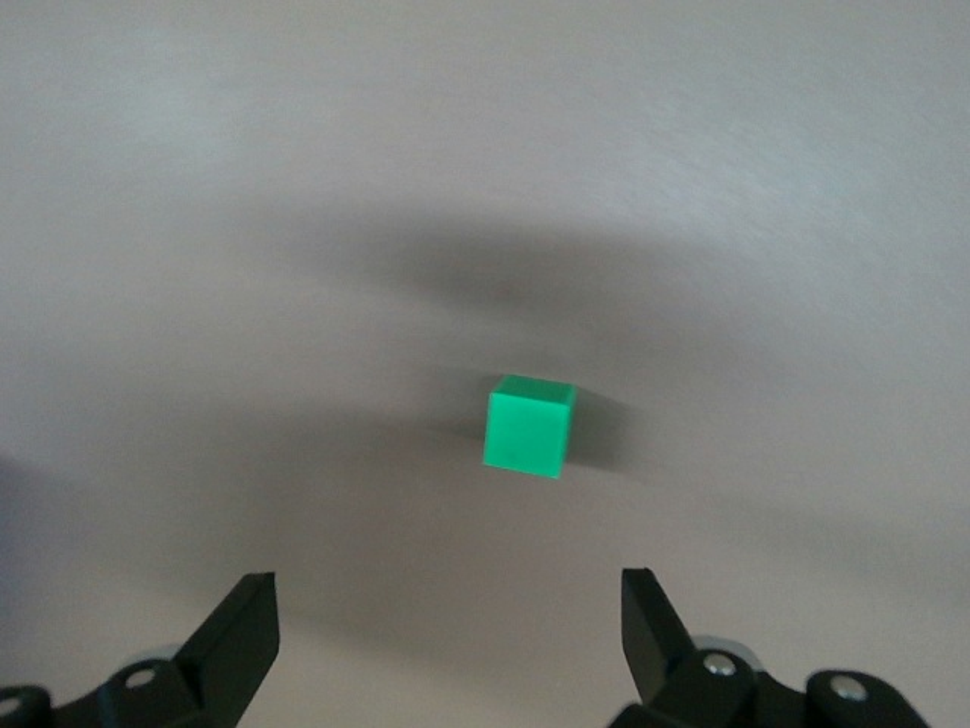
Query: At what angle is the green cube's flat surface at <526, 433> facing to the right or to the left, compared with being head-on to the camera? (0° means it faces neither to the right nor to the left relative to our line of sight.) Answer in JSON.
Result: {"direction": "left", "degrees": 10}
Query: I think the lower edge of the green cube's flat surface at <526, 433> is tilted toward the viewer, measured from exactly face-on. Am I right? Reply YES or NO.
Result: NO
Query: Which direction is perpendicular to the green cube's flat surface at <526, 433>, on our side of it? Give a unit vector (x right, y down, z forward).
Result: (-0.24, 0.21, -0.95)
